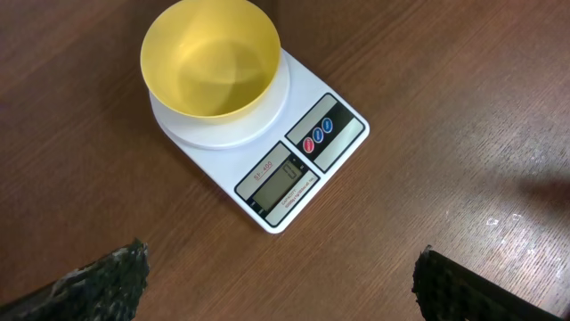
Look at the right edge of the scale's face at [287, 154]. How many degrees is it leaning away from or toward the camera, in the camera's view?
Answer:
away from the camera by 5 degrees
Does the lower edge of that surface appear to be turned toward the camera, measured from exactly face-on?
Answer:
yep
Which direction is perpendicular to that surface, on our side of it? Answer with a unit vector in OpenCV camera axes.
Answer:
(0.08, -0.17, -0.98)
